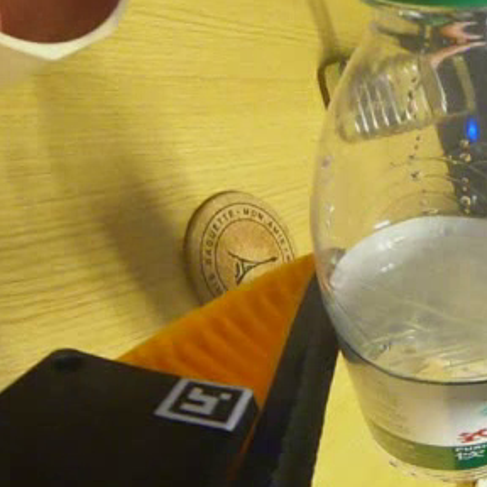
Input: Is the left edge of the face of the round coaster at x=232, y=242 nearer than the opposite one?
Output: Yes
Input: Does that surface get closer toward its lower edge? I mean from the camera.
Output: Yes
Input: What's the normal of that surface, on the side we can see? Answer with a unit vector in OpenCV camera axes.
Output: (0.67, -0.30, -0.68)
